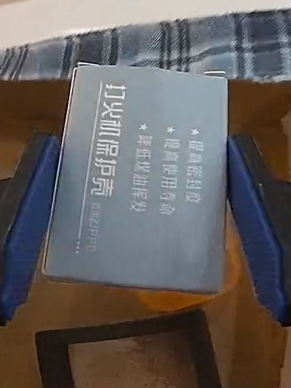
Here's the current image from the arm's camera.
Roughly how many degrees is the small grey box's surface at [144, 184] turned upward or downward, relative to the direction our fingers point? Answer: 45 deg upward
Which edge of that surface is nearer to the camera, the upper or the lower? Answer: The lower edge
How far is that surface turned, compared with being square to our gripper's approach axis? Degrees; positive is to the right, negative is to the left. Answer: 1
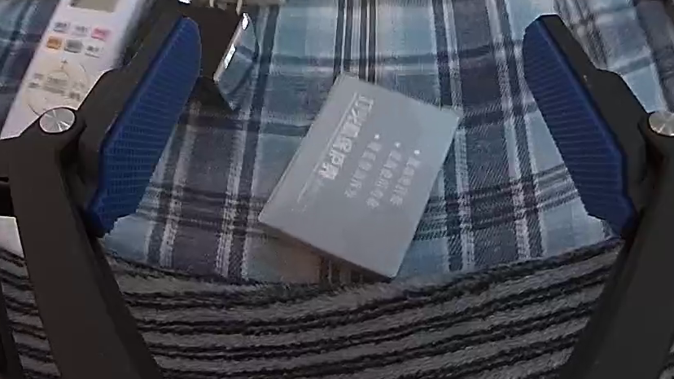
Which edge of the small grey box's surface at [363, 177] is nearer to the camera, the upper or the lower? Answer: The lower edge
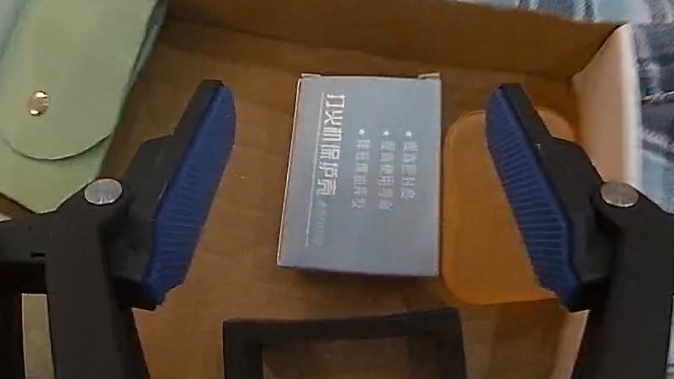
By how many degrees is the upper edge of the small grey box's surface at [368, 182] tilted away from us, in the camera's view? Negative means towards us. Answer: 10
